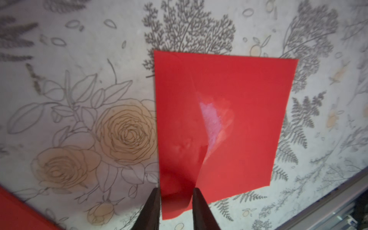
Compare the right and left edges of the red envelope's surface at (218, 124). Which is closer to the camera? The left edge
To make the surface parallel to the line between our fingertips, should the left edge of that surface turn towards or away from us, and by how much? Turn it 16 degrees away from us
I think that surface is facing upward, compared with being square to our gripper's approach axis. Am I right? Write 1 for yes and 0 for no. 1
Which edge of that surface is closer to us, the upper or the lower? The upper edge
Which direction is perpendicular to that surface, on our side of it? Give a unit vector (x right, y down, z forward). (0.31, 0.24, -0.92)
